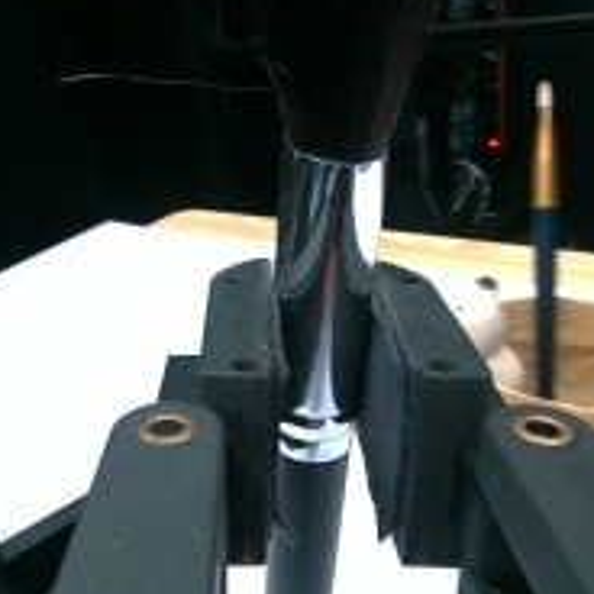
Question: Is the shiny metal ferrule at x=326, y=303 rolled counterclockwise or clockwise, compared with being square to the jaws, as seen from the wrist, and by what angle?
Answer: clockwise by 1 degree

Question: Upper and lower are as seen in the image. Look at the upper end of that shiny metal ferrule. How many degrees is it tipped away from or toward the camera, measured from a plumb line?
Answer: away by 5 degrees

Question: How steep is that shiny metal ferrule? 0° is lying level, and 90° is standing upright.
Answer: 77 degrees

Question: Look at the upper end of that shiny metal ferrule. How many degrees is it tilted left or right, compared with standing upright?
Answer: right by 12 degrees

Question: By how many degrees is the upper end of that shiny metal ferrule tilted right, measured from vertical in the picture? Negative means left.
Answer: 4

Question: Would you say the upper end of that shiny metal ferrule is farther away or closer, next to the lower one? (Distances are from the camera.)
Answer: closer

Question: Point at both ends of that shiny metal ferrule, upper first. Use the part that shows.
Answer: x=338, y=145 and x=314, y=461

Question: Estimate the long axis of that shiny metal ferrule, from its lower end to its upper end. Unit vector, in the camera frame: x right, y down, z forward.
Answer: x=0.06, y=-0.93, z=-0.36

